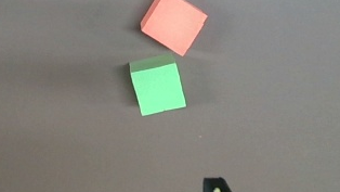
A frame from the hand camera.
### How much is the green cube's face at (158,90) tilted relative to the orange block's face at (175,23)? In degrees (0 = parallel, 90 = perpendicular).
2 degrees

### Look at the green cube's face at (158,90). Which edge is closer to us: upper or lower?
upper

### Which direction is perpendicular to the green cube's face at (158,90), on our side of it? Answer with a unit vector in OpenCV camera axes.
(0.07, 0.32, -0.94)

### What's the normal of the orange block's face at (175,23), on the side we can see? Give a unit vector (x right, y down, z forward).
(0.09, 0.31, -0.95)

